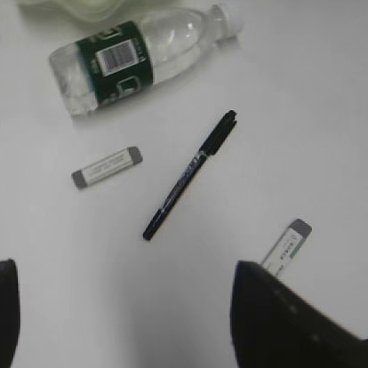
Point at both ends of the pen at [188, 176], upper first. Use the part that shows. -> [234, 111] and [144, 238]
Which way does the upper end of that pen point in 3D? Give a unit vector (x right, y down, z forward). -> [0.57, -0.80, 0.20]
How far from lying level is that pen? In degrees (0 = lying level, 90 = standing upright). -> 2 degrees
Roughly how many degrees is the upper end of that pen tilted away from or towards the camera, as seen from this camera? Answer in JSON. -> {"direction": "away", "degrees": 13}
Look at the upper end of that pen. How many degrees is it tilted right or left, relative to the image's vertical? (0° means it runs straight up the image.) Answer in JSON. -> {"direction": "right", "degrees": 36}
